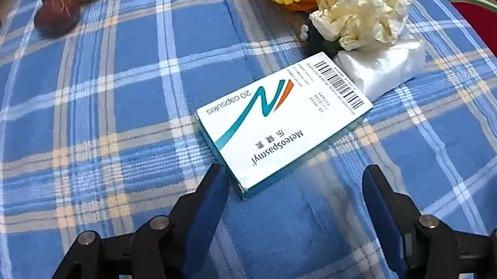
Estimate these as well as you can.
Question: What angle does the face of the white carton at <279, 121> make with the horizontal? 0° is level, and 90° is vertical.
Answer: 1°.

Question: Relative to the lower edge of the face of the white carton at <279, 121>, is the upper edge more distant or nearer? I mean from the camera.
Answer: More distant.

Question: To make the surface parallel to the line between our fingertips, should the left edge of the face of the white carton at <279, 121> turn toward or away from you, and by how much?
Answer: Turn it away from me by 10°.

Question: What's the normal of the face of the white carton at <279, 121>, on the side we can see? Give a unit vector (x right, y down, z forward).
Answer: [0.02, -0.42, -0.91]

